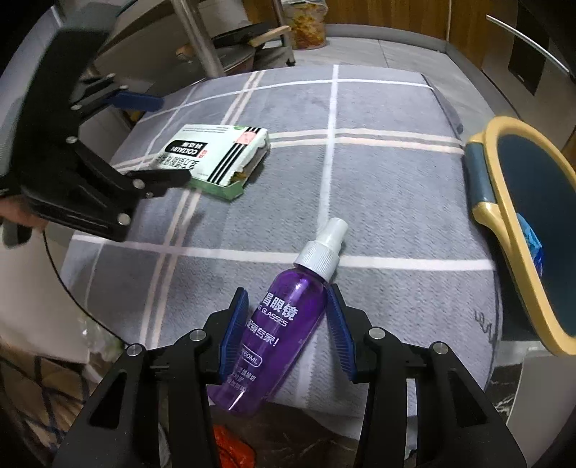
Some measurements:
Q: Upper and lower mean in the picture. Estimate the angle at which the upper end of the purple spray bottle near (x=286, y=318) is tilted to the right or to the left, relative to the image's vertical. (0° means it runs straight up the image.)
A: right by 30°
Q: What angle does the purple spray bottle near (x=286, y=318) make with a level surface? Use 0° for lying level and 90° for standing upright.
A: 6°
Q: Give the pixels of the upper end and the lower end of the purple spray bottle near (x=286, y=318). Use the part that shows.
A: (x=339, y=218) and (x=228, y=412)
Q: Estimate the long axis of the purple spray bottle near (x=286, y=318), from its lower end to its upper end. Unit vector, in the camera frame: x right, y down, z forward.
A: (0.48, -0.79, 0.39)
